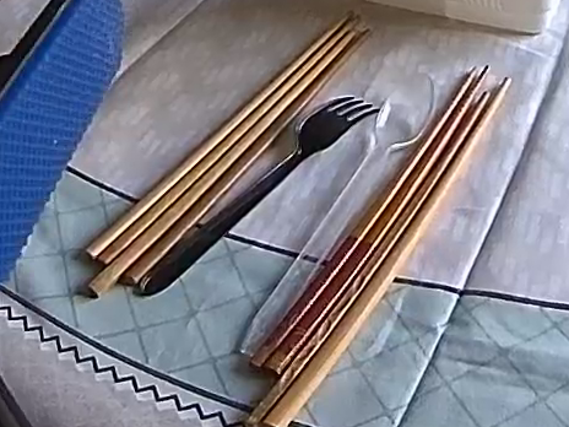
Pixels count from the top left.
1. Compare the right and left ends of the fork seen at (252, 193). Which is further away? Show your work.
Ends: left (139, 291); right (363, 90)
Axis, right to left (right, down, forward): [-0.64, 0.66, -0.40]
Result: Right
